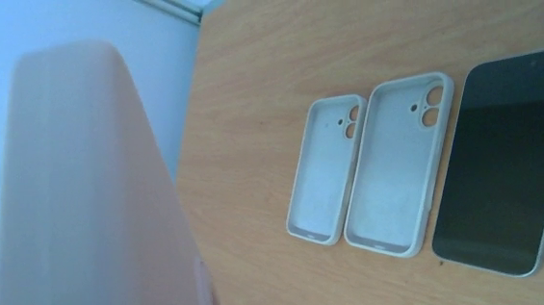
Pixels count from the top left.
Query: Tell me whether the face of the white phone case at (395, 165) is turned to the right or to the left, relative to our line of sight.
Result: to the left
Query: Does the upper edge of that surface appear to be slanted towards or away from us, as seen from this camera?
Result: away from us
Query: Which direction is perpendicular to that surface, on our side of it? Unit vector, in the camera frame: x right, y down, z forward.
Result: (-0.78, -0.23, -0.59)
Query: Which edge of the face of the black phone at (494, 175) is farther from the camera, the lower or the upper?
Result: the upper edge
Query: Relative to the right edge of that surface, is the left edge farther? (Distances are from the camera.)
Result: yes
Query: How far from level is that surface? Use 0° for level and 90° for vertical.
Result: 1 degree
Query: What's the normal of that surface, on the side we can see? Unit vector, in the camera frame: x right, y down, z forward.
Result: (-0.79, -0.20, -0.57)
